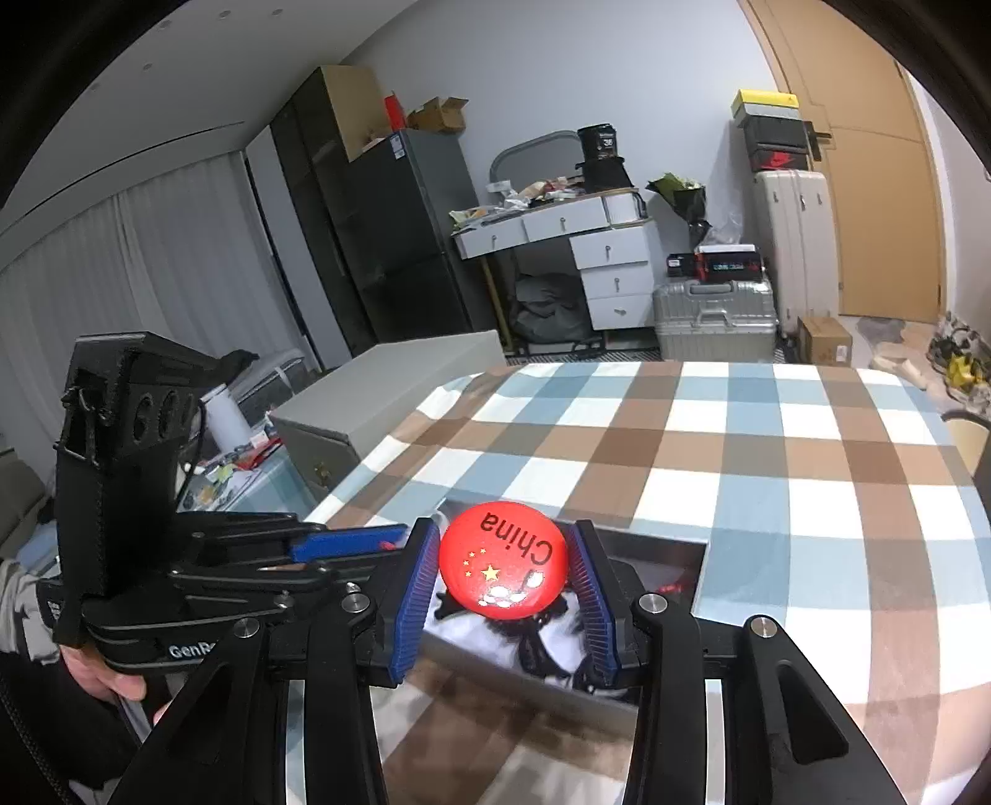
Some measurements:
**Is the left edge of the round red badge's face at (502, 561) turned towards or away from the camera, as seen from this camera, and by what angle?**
towards the camera by 3 deg

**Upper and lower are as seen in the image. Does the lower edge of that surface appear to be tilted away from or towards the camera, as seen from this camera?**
towards the camera

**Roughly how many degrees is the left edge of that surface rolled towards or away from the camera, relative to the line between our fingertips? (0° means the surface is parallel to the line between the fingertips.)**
towards the camera by 3 deg

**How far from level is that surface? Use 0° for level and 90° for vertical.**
27 deg

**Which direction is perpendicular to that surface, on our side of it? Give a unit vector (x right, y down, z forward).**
[0.04, -0.71, -0.71]

